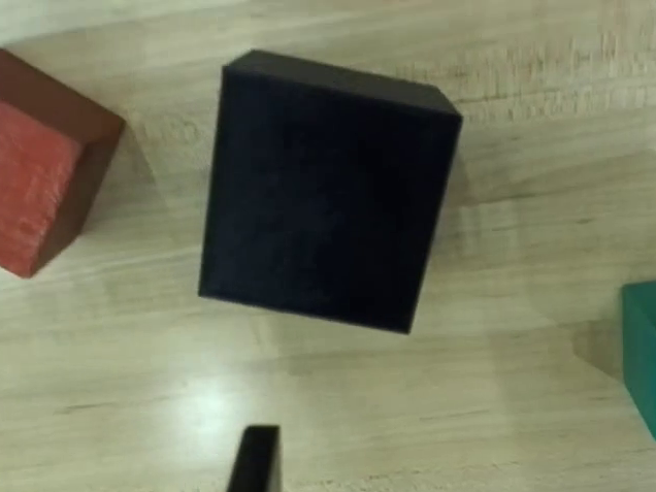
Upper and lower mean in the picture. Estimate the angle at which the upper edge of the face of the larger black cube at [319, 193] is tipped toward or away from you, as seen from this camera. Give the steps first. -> Normal (right, down, forward): (-0.05, 0.28, -0.96)
Result: Toward me by 13°
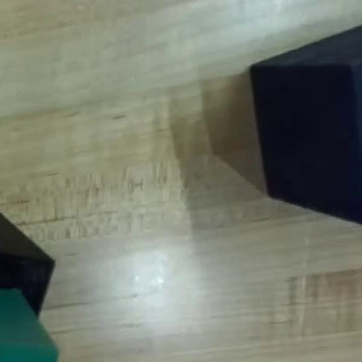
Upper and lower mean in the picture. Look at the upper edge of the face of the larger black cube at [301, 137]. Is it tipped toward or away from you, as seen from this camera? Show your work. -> Normal (right, down, forward): (-0.89, 0.28, -0.36)
Result: Toward me
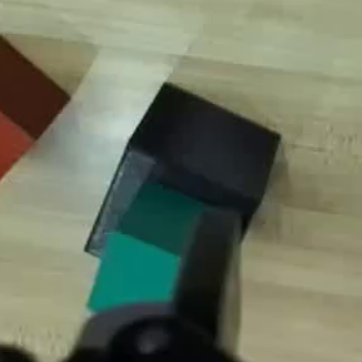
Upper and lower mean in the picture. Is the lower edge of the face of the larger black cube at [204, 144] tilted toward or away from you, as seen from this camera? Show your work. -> Normal (right, down, forward): (0.33, -0.75, -0.57)
Result: Toward me
